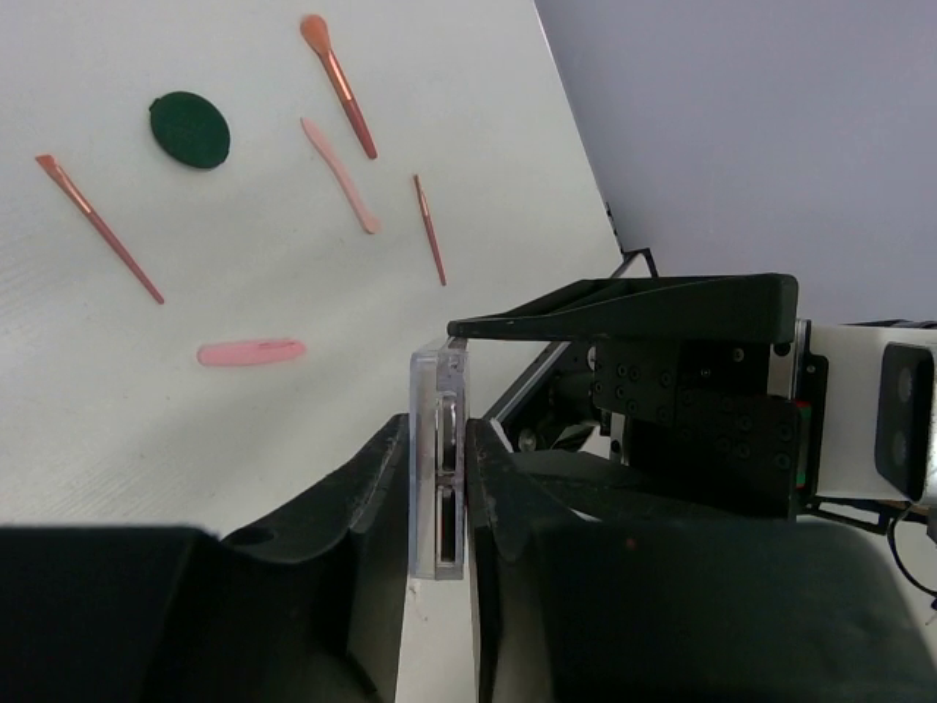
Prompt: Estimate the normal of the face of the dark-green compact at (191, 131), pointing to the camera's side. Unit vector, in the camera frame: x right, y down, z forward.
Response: [0.73, -0.04, -0.69]

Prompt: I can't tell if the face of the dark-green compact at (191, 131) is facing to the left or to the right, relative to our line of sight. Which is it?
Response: right

